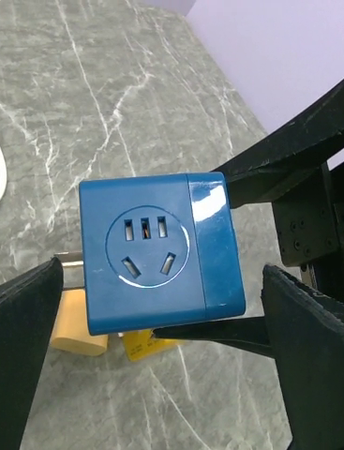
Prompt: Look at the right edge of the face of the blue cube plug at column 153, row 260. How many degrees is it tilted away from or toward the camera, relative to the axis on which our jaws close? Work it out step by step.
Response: Normal (right, down, forward): [0.08, -0.27, -0.96]
Line between the fingertips: [1.00, 0.01, -0.02]
Result: 6 degrees away.

